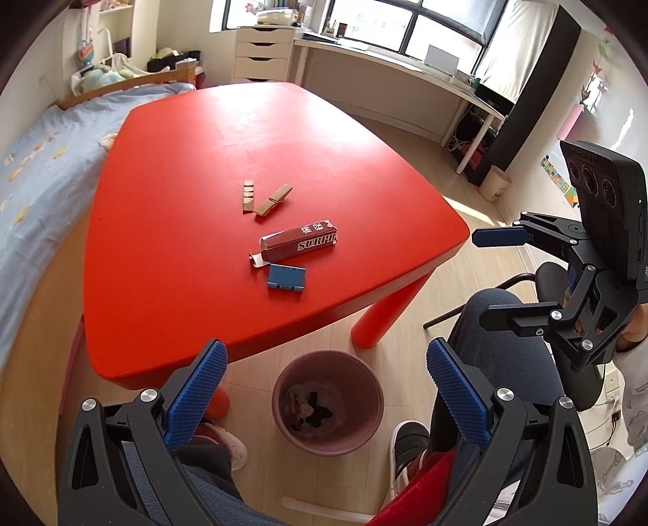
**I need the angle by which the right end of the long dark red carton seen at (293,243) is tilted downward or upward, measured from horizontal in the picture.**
18 degrees upward

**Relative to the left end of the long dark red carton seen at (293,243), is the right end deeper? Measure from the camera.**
yes

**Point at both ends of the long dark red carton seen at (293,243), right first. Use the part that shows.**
(336,229) and (249,257)

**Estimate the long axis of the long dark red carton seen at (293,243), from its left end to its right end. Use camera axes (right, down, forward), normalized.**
x=0.84, y=-0.32, z=0.44

